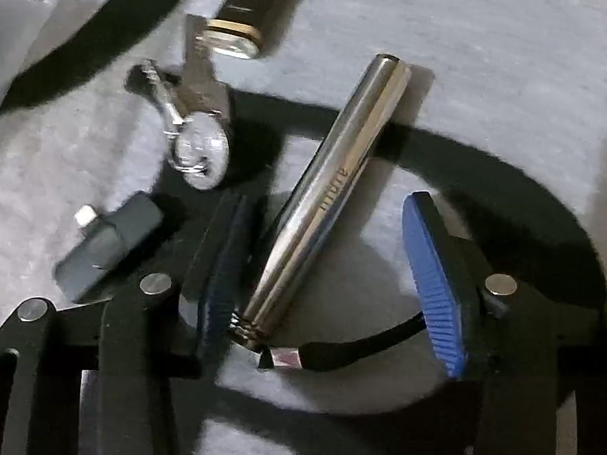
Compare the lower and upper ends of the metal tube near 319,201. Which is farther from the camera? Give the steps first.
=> Ends: lower 239,343; upper 394,56
Axis, upper to lower (right, down, forward): (-0.47, 0.87, -0.16)
Result: upper
